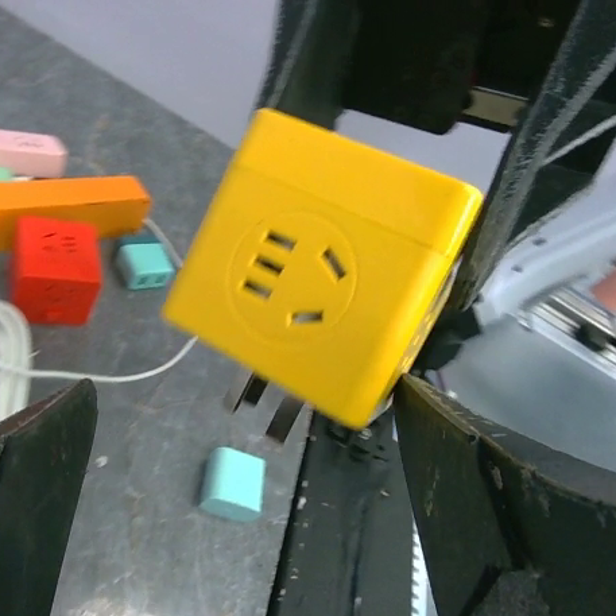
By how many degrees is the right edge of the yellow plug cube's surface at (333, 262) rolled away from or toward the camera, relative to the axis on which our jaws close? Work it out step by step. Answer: Normal (right, down, forward): x=-0.24, y=-0.07, z=-0.97
Line between the fingertips: x=0.99, y=0.00, z=0.11
Result: Toward the camera by 20 degrees.
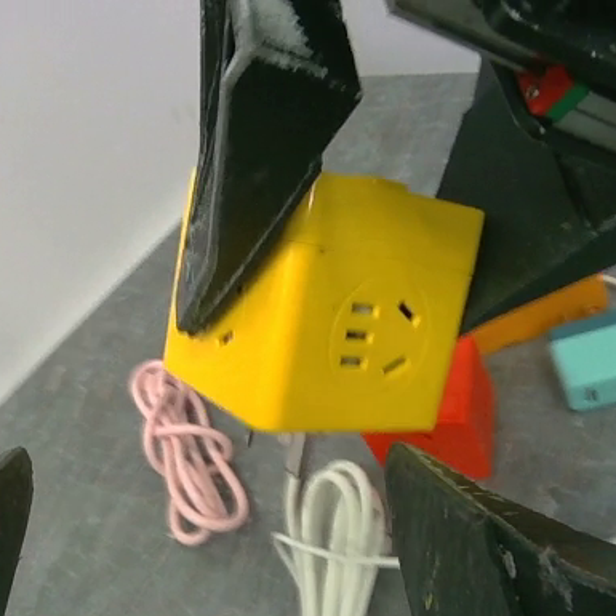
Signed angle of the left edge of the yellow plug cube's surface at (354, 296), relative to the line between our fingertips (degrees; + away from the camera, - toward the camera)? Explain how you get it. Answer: Normal (right, down, forward): x=0.53, y=0.16, z=-0.83
Line between the fingertips: x=0.99, y=0.00, z=0.14
Result: -24
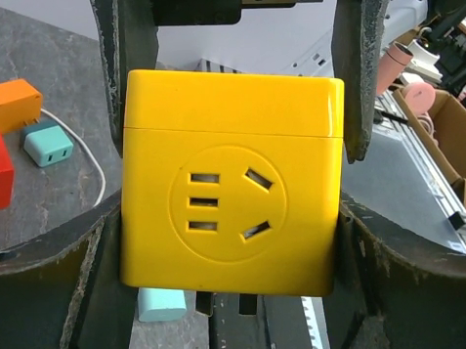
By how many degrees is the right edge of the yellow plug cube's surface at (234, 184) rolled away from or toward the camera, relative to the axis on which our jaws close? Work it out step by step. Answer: Normal (right, down, forward): x=-0.01, y=0.12, z=-0.99
Line between the fingertips: x=1.00, y=0.00, z=-0.01
Result: 0 degrees.
